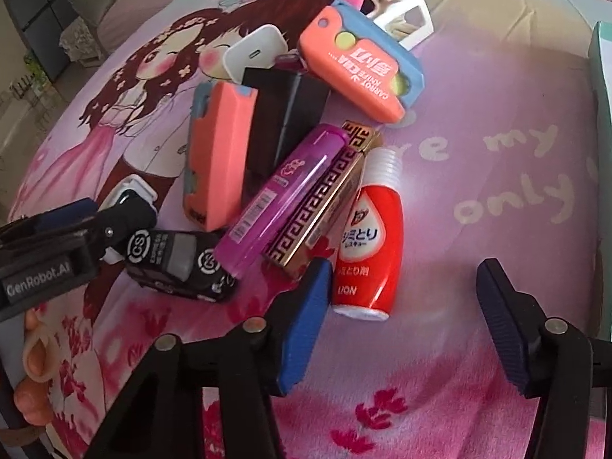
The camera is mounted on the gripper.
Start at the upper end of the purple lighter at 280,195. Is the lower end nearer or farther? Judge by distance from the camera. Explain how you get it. Ends: lower 224,268; upper 339,126
Axis, upper to lower (right, down, forward): x=-0.60, y=0.78, z=-0.16
Result: nearer
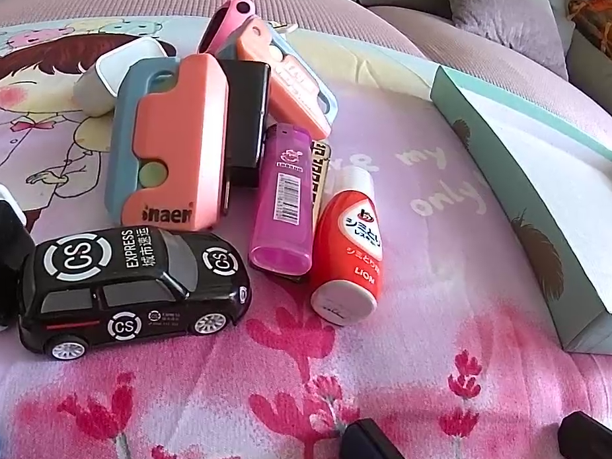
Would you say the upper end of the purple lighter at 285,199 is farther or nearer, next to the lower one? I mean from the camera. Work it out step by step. Ends: upper 287,124; lower 281,275
Axis, lower to upper (right, down, forward): x=0.01, y=-0.69, z=0.73
Result: farther
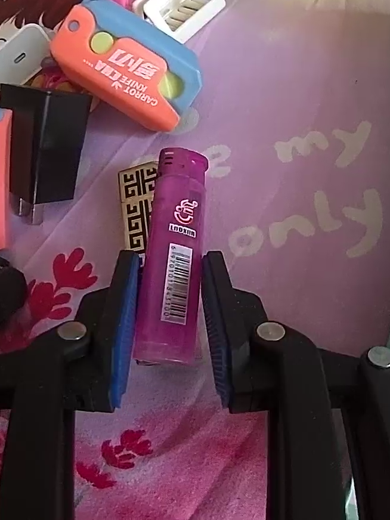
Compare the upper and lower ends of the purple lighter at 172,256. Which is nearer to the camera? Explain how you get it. Ends: upper 180,148; lower 163,363
Axis, lower to upper (right, down, forward): x=0.04, y=-0.93, z=0.38
Result: lower
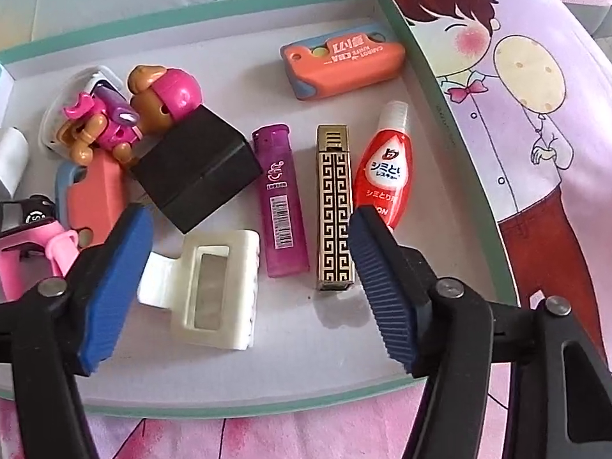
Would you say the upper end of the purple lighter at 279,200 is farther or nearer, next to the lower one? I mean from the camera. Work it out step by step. Ends: upper 271,124; lower 287,276
Axis, lower to upper (right, down, forward): x=-0.12, y=-0.95, z=0.28
Result: farther
